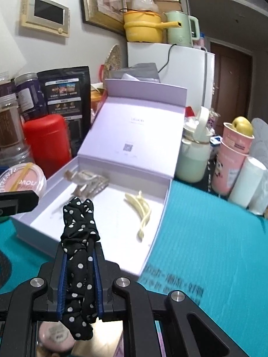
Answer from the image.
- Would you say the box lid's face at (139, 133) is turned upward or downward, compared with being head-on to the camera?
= Up.
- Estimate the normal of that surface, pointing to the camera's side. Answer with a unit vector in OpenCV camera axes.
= (-0.06, -0.45, -0.89)
